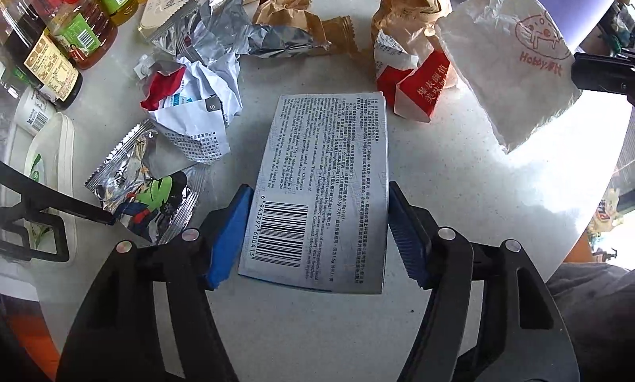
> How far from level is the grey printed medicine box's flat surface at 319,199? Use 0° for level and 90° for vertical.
11°
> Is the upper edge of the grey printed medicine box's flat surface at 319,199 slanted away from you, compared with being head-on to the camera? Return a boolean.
true
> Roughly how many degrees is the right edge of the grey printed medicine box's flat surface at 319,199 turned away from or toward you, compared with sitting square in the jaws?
toward by 9°
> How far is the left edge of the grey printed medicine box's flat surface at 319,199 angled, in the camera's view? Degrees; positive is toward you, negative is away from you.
-8
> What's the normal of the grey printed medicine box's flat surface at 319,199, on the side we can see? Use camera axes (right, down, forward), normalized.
x=-0.14, y=-0.36, z=-0.92
